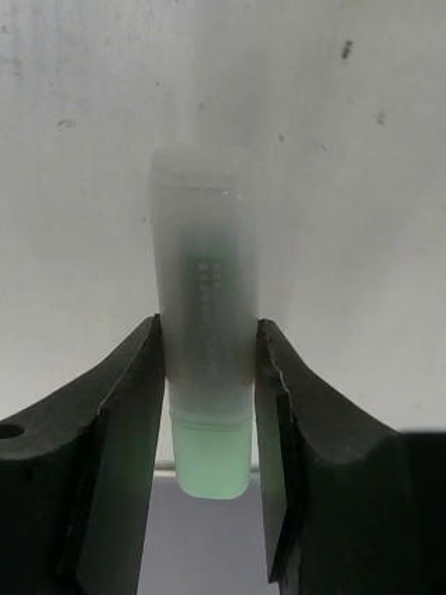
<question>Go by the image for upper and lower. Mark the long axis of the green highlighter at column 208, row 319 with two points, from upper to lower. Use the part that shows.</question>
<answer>column 201, row 148 and column 215, row 499</answer>
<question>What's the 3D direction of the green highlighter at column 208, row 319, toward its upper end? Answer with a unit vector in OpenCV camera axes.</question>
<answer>[-0.02, -0.90, -0.44]</answer>
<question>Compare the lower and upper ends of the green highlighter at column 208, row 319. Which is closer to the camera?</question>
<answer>upper</answer>
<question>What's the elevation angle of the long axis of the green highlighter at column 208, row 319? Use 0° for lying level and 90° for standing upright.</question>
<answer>18°</answer>
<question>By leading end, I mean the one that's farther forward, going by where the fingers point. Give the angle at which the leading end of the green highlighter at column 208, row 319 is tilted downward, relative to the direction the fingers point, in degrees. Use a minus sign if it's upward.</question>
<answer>-62</answer>
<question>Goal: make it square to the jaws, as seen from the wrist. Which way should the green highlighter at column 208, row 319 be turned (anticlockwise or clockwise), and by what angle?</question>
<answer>turn it 1° clockwise</answer>
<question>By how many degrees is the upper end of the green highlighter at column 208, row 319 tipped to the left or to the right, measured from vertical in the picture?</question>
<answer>2° left</answer>
